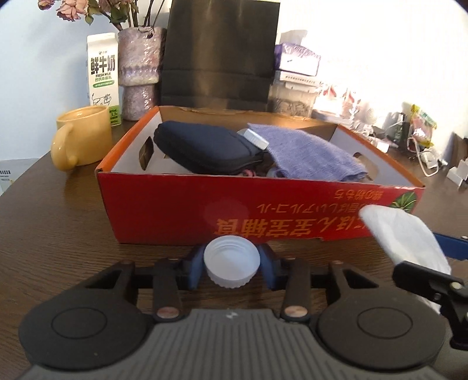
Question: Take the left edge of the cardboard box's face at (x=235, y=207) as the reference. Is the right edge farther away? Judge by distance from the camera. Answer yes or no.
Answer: Yes.

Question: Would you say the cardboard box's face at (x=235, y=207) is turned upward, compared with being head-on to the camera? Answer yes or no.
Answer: No.

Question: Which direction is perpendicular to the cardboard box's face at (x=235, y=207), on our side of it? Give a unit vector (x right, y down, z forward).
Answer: x=0.11, y=0.58, z=-0.81

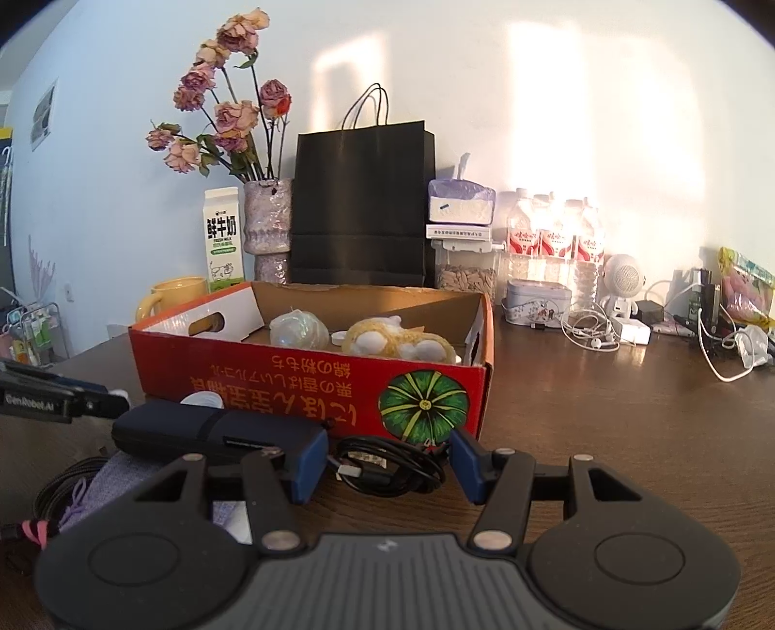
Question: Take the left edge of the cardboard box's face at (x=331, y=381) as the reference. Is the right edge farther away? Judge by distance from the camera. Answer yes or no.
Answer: No.

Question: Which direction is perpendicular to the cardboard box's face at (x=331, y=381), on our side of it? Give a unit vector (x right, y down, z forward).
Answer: x=-0.24, y=0.30, z=-0.92

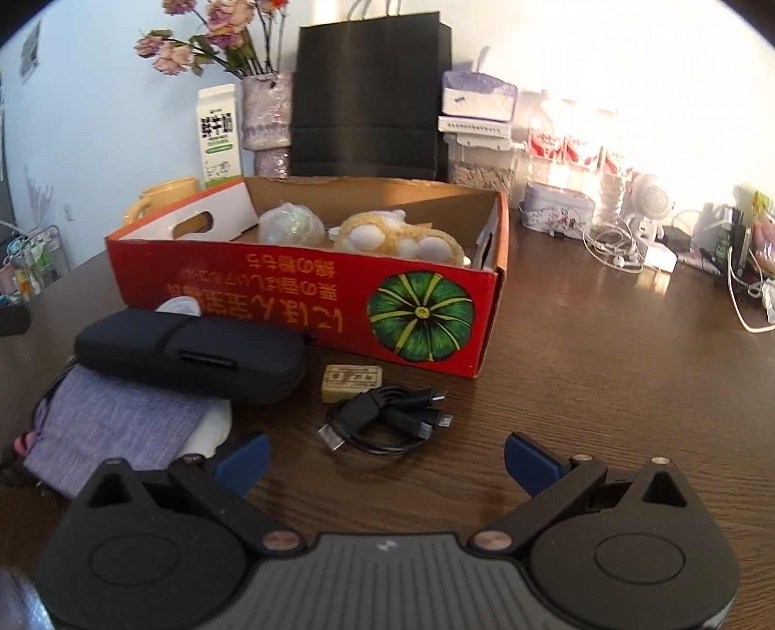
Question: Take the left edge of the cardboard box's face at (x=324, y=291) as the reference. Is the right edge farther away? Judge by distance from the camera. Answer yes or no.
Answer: No.

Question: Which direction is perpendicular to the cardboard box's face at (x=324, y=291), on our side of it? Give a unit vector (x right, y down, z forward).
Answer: x=-0.28, y=0.53, z=-0.80

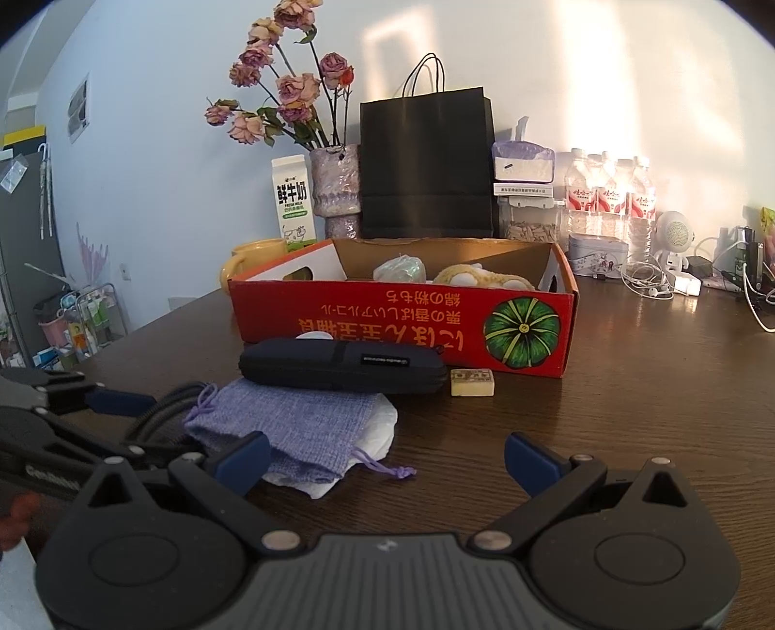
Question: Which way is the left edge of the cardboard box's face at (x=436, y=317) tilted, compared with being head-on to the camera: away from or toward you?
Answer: Away.

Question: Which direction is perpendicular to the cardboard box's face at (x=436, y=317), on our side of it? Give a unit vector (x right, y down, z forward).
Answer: x=-0.35, y=0.39, z=-0.85

